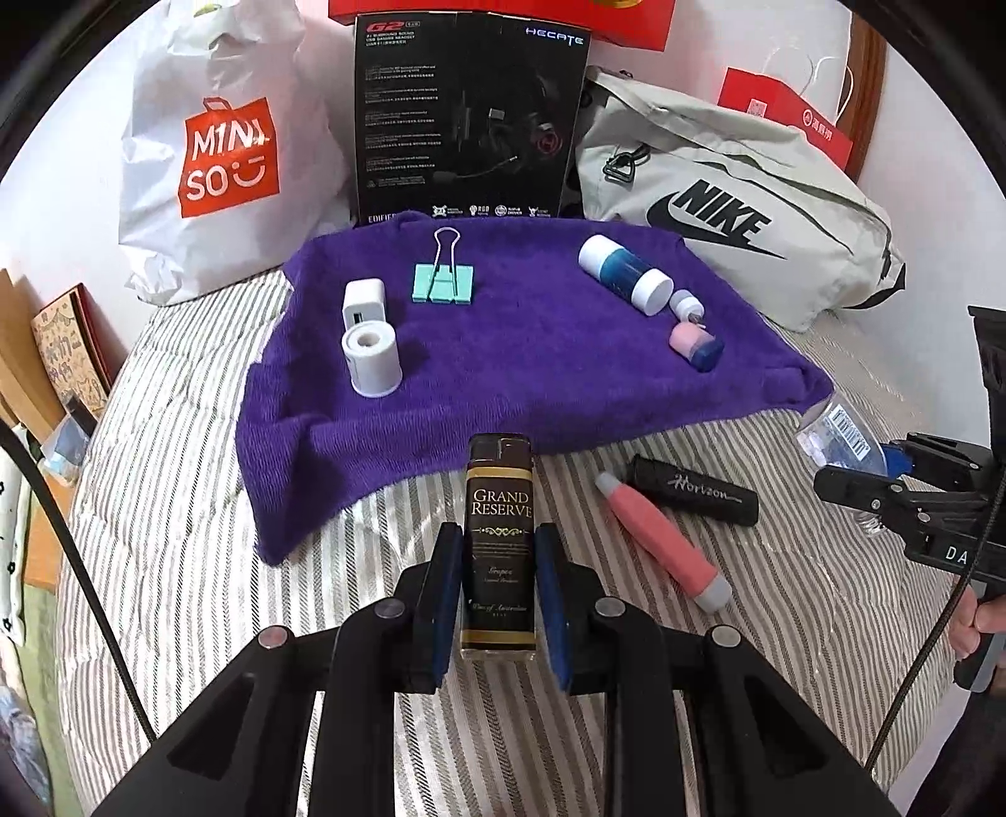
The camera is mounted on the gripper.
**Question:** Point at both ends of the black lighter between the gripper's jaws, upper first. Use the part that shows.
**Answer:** (499, 433) and (496, 654)

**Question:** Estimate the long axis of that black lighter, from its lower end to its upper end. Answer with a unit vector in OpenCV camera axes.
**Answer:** (0.01, -0.82, 0.58)

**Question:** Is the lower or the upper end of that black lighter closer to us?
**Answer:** The lower end

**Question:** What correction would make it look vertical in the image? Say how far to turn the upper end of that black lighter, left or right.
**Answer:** Turn it 1° left

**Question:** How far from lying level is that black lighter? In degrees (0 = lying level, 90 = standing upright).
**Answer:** 6°

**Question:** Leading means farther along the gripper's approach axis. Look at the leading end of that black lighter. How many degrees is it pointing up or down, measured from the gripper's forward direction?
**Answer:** 44° up

